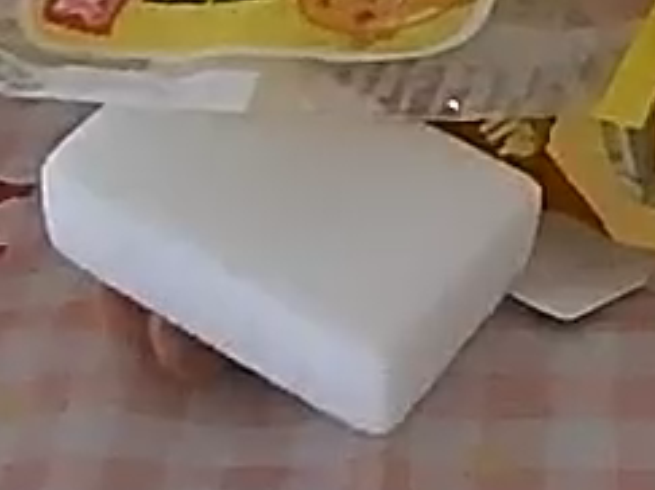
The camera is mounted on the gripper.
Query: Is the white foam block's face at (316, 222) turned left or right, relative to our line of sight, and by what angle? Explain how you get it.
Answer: Normal (right, down, forward): x=0.03, y=-0.61, z=-0.80
Result: Right by 2 deg
